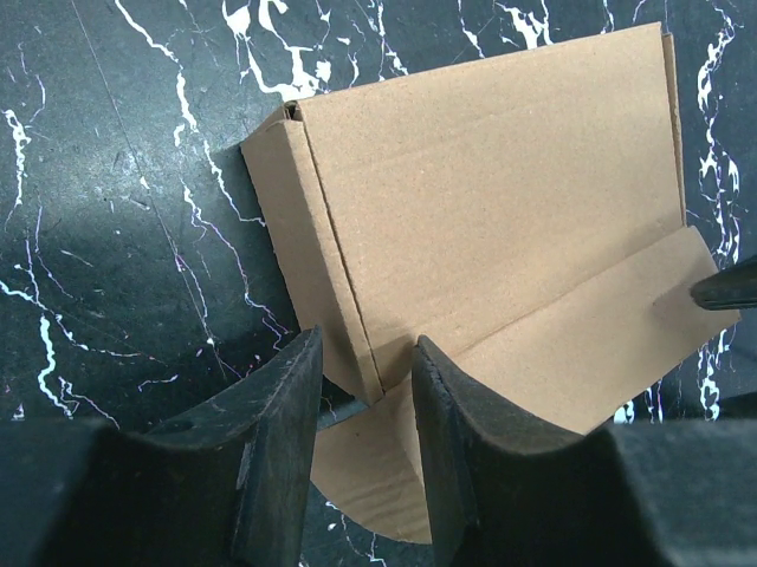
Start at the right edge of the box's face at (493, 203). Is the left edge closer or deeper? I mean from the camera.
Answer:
Closer.
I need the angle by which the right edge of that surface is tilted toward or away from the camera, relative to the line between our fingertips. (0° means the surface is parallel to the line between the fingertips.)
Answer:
Away from the camera by 29°.
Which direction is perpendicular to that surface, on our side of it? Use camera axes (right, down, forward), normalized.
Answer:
[0.50, 0.10, -0.86]
